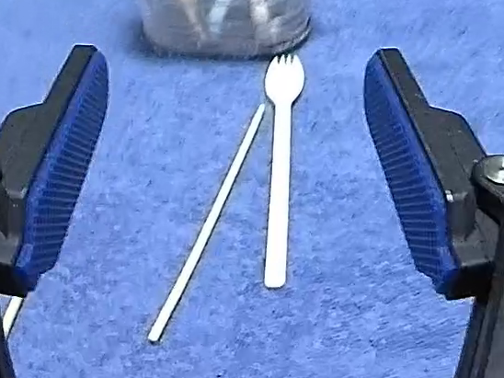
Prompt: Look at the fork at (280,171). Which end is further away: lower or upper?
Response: The upper end.

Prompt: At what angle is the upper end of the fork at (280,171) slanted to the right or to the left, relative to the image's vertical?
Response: 2 degrees to the right.

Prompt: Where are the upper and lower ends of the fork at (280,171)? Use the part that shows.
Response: (284,53) and (274,288)

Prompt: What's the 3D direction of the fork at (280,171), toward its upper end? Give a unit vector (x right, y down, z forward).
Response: [0.06, -0.82, 0.57]

